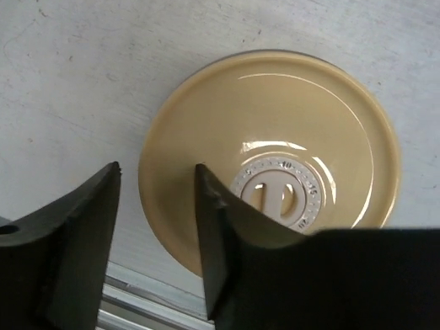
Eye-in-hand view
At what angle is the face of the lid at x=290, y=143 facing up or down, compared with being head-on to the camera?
Down by 16 degrees
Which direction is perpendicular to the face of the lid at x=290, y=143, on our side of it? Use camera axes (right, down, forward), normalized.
x=0.00, y=0.33, z=-0.94
